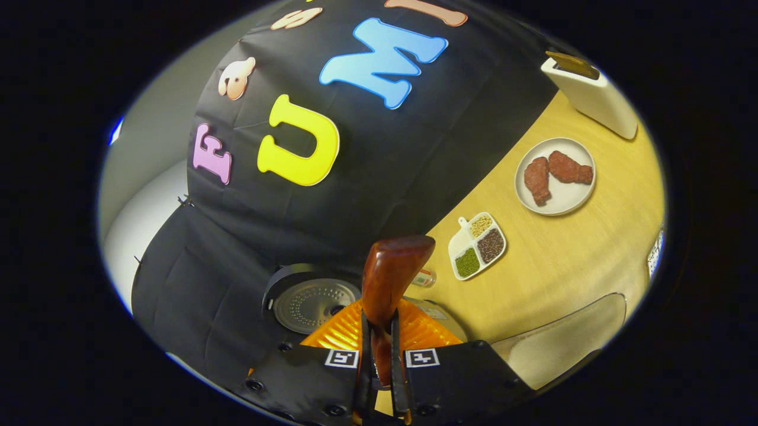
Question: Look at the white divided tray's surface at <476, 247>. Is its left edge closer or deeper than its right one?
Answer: Deeper.

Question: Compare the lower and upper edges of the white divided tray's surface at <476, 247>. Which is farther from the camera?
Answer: The upper edge.

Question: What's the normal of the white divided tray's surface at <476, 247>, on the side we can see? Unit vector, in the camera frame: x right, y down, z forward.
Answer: [-0.88, -0.42, -0.22]

